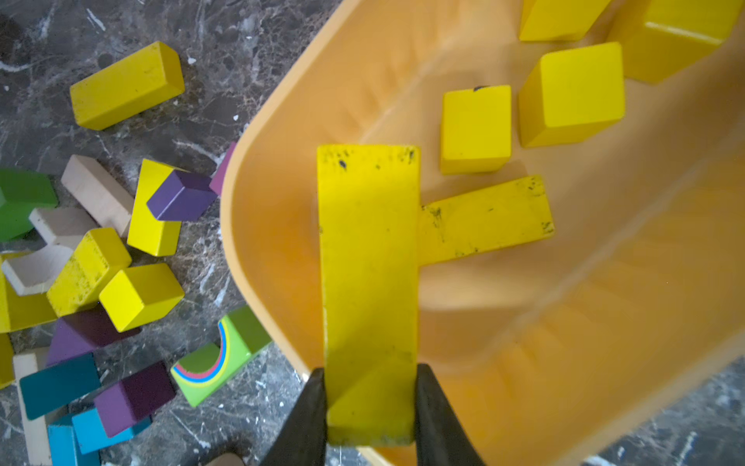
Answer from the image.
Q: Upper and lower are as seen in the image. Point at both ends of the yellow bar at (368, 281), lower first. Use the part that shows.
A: (372, 446) and (365, 144)
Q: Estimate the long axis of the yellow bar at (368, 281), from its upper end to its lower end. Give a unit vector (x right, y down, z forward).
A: x=0.02, y=0.99, z=0.16
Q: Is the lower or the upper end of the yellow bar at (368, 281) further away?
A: Lower
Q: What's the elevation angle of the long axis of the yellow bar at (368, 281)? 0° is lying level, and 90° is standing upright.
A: 7°
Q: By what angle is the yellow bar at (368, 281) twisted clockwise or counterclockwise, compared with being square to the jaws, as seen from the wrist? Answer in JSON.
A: {"direction": "CCW", "degrees": 2}
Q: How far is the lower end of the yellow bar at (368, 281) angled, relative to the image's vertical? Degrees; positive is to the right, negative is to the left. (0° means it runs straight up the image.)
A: 1
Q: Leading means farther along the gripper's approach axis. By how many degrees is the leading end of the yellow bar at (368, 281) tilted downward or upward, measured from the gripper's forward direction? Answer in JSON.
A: {"direction": "up", "degrees": 72}
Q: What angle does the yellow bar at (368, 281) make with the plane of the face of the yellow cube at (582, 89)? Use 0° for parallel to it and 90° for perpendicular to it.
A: 5°
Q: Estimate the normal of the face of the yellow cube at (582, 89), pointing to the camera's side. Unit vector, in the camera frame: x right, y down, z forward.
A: x=-0.23, y=0.07, z=-0.97
